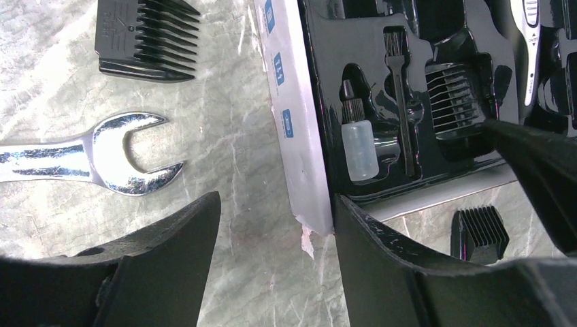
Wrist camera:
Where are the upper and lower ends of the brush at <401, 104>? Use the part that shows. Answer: <390, 28> and <411, 176>
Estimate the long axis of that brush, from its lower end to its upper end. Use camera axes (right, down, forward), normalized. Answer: x=-0.17, y=-0.98, z=-0.10
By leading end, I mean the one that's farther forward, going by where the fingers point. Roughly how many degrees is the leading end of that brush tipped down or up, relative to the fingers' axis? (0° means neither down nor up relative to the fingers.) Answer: 45° up
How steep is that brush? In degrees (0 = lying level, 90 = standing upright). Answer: 1°
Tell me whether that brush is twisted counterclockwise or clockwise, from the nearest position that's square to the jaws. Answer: counterclockwise
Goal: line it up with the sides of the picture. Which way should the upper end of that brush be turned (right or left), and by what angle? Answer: turn it 8° right
